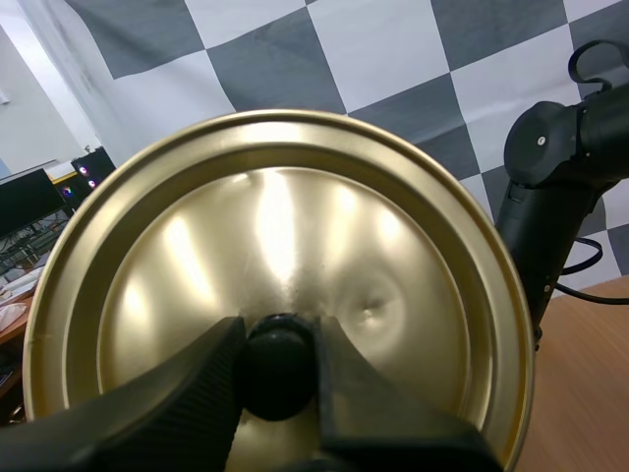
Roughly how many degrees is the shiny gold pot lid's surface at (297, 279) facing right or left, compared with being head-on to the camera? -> Left by 3 degrees.
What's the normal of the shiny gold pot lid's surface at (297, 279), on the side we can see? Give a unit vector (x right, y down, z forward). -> [-0.01, -0.11, -0.99]
